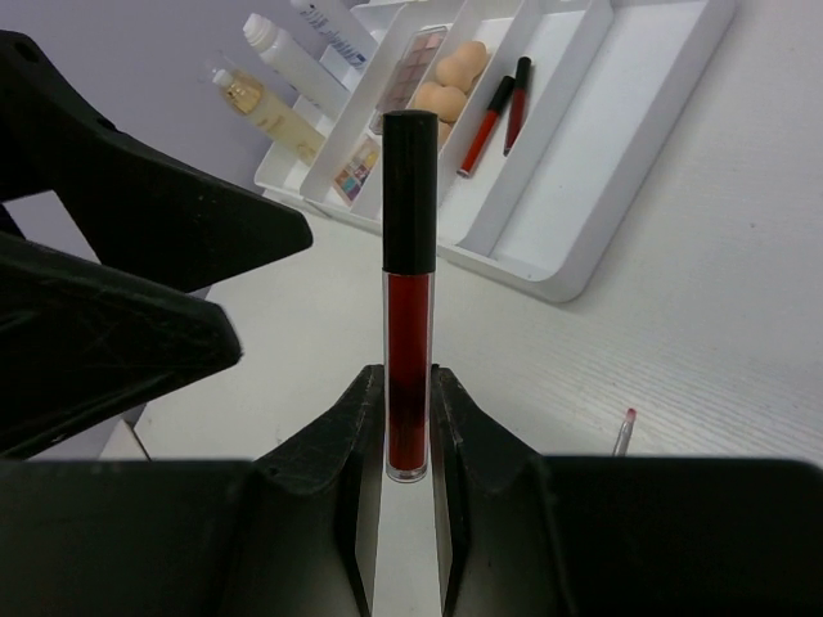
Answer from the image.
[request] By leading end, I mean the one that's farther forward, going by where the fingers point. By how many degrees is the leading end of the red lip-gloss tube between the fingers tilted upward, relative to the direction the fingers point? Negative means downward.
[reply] 63
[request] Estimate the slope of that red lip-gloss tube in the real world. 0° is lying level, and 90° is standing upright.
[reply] 36°
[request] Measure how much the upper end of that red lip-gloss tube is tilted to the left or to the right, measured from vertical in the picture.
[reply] 0°
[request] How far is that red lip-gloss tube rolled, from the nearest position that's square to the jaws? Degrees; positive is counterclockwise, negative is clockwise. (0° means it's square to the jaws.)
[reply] -1
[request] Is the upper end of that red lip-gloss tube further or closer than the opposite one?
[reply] closer
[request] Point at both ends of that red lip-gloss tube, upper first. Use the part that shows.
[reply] (409, 111) and (407, 481)
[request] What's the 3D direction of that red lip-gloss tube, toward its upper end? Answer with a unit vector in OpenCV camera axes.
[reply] x=0.01, y=-0.93, z=-0.38
